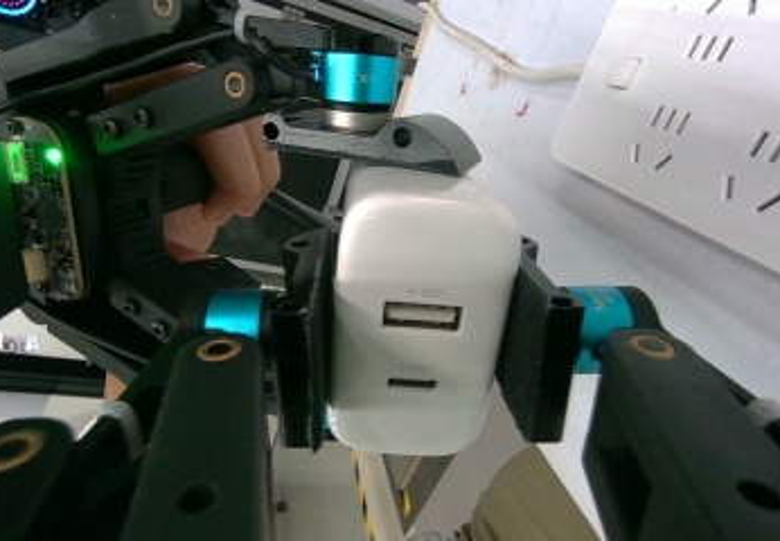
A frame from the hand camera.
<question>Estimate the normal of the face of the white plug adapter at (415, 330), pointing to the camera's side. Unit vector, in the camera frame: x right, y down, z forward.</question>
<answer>[0.05, 0.32, -0.95]</answer>
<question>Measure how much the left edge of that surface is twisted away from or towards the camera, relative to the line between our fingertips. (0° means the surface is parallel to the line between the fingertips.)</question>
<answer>Away by 1°.</answer>
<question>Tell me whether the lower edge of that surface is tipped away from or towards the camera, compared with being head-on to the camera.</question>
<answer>Away.</answer>
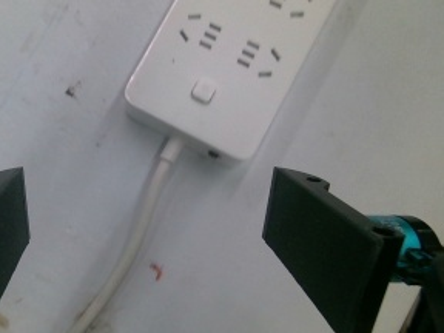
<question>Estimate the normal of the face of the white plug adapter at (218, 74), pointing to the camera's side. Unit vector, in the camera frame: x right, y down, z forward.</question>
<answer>[0.22, -0.15, -0.96]</answer>
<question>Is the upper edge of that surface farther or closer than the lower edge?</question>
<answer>Farther.</answer>
